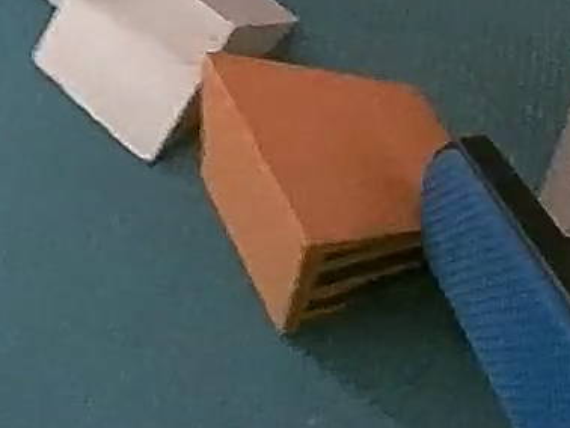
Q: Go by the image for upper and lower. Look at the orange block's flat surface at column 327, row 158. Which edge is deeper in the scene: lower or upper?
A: the upper edge
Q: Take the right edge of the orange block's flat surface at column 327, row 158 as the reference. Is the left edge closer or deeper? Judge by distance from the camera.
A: closer
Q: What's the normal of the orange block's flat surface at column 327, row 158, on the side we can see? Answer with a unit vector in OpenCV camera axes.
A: [0.37, -0.60, -0.71]
